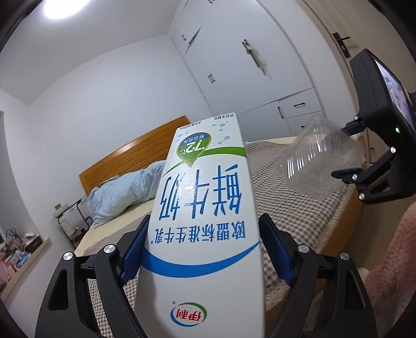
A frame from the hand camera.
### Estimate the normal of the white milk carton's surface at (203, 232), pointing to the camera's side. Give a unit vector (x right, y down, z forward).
x=-0.29, y=-0.67, z=-0.69

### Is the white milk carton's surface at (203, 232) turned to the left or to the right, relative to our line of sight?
Left.

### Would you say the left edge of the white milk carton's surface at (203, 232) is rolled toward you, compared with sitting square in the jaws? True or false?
False.

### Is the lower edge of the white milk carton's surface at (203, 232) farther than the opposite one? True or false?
False.

